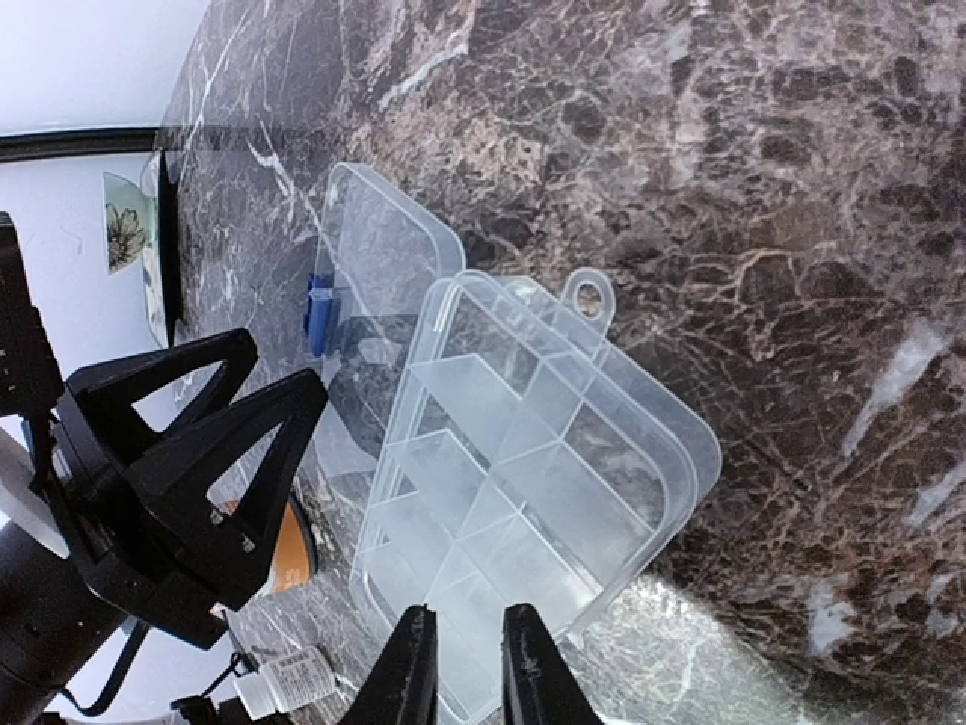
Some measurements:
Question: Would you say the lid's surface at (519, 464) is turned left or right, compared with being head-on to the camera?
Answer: Left.

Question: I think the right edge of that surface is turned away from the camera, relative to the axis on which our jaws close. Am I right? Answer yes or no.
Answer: No.

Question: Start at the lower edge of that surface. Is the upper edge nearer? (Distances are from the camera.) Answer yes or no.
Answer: Yes.

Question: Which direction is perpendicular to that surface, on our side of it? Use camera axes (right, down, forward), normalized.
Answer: x=-0.74, y=0.15, z=-0.66

